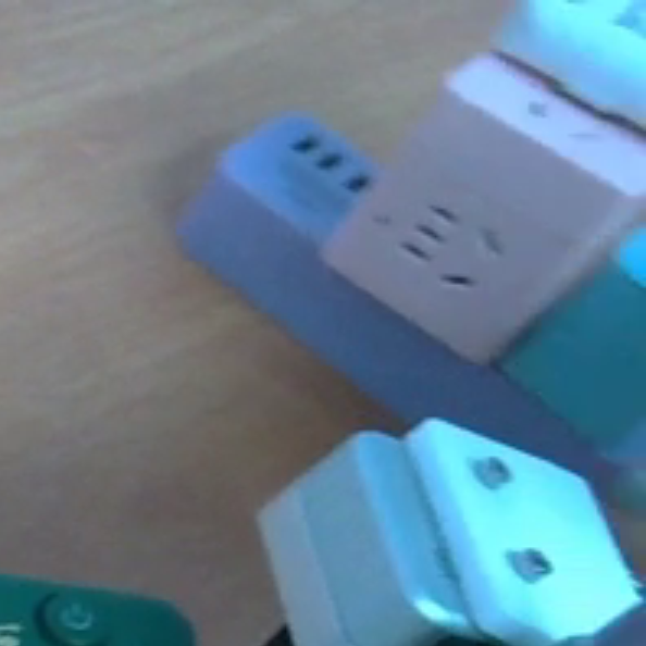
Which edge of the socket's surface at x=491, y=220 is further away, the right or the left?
Left.

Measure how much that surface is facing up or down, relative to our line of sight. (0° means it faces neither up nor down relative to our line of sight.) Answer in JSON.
{"direction": "down", "degrees": 21}

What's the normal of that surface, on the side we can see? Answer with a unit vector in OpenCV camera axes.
[-0.42, 0.37, -0.83]

